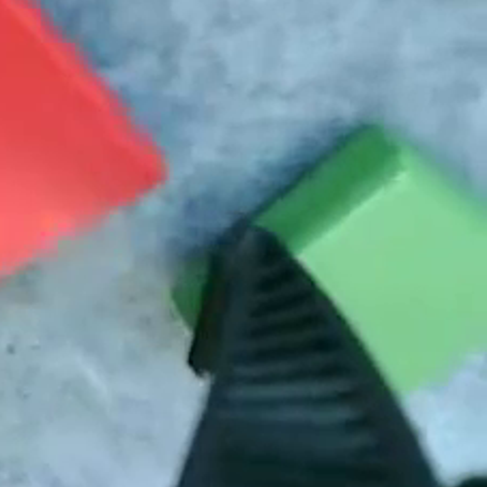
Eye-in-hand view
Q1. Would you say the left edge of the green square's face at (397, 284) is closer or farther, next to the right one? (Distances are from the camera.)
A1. Closer.

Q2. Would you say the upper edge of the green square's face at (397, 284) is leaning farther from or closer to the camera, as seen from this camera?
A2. Closer.

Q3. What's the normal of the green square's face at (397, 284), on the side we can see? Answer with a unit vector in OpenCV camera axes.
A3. (0.31, 0.62, -0.72)

